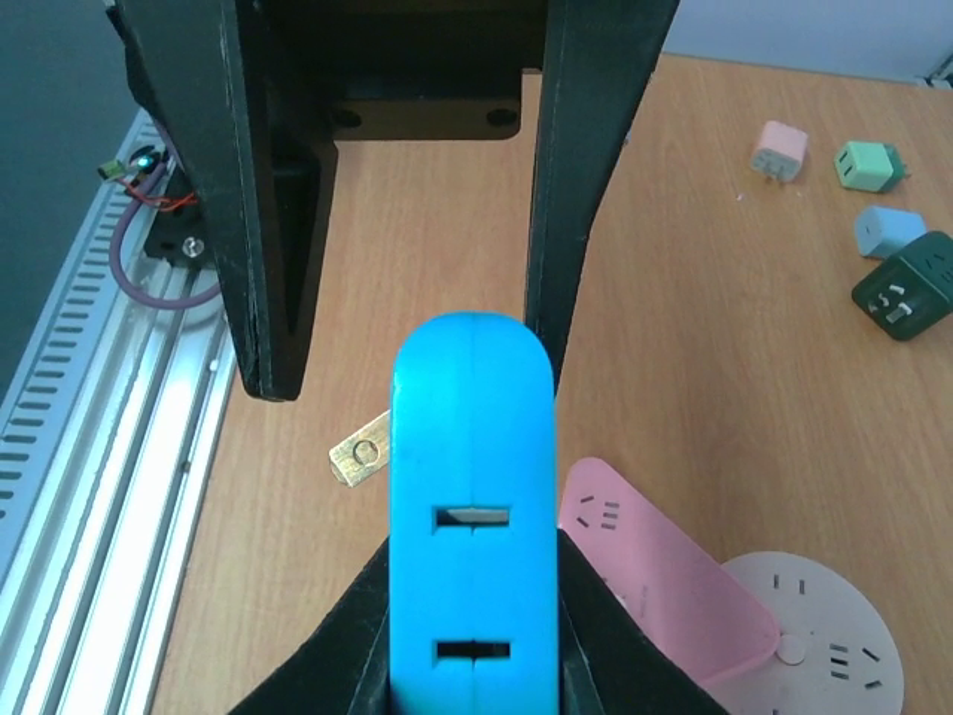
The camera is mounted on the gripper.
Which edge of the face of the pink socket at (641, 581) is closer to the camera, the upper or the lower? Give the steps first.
Normal (right, down, forward): (-0.13, -0.65, -0.75)
Result: the lower edge
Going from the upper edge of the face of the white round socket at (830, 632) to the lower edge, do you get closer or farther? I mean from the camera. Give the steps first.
Normal (right, down, forward): (-0.14, -0.57, -0.81)
Result: closer
